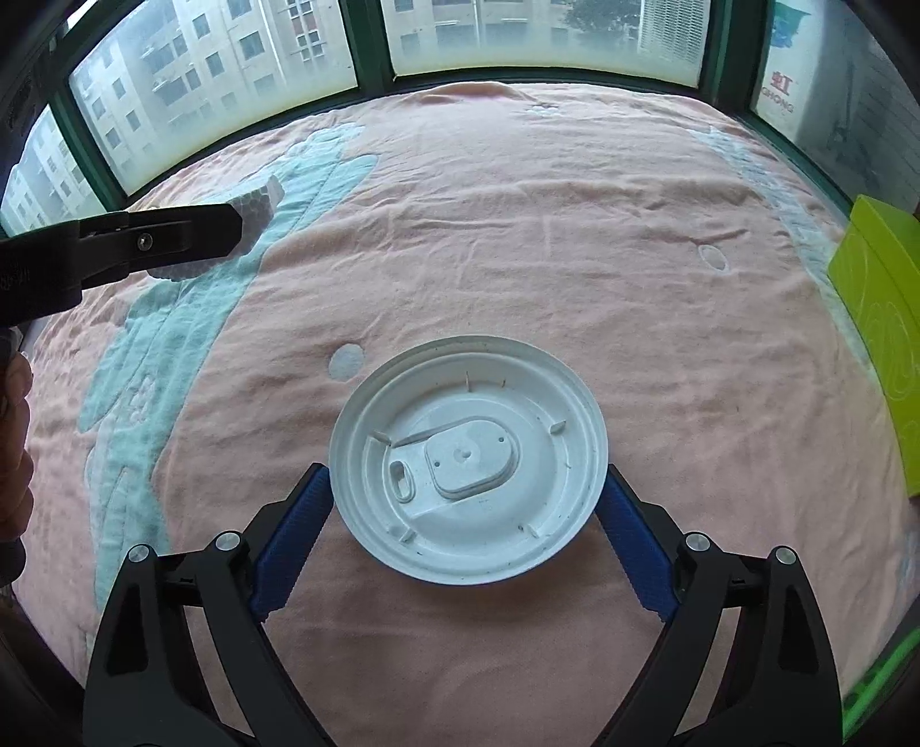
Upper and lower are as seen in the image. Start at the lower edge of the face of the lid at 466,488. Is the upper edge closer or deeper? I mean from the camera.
Deeper.

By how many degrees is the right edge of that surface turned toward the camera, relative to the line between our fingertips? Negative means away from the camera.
6

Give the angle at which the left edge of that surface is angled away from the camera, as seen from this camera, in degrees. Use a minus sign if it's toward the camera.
5

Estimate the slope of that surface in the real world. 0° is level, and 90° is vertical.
3 degrees.

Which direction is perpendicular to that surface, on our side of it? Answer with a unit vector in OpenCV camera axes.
x=-0.11, y=-0.54, z=-0.84

